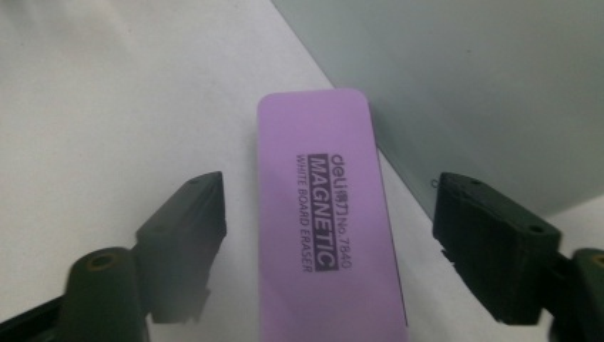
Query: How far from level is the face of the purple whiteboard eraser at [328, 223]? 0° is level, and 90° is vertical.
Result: 0°
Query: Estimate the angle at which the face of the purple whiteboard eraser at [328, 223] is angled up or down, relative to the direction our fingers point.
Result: Up by 41°
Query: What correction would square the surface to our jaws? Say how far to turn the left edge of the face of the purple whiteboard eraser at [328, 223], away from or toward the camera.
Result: Turn it toward the camera by 1°
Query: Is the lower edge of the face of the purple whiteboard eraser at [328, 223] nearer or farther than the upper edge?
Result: Nearer
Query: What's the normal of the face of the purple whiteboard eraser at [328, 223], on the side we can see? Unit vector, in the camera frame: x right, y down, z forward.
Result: [-0.01, -0.39, -0.92]
